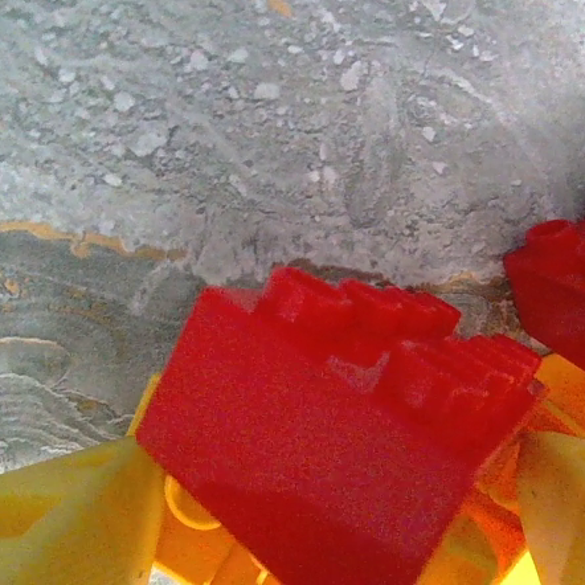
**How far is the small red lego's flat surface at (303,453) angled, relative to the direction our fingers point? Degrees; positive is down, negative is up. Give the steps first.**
Normal (right, down, forward): (-0.39, 0.05, -0.92)
Fingers: (0.08, -0.47, 0.88)
Result: -25

